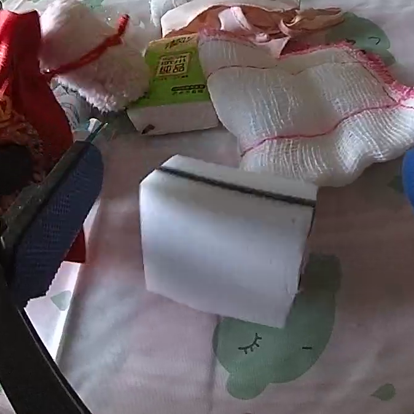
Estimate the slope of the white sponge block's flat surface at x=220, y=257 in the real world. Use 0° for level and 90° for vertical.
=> 62°
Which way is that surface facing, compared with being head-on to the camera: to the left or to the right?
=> left
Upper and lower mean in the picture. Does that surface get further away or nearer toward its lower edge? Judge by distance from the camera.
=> further away
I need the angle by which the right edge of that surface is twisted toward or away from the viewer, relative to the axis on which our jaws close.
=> toward by 13°
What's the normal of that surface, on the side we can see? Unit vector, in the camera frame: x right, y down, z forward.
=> x=-0.33, y=0.54, z=-0.77
